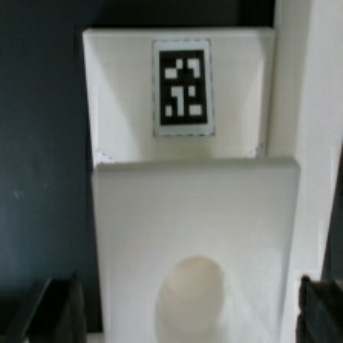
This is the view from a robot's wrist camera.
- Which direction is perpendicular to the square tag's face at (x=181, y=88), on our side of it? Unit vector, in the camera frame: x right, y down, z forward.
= [0.08, 0.15, -0.99]
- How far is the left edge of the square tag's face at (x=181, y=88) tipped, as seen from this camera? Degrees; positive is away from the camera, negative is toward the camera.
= -7
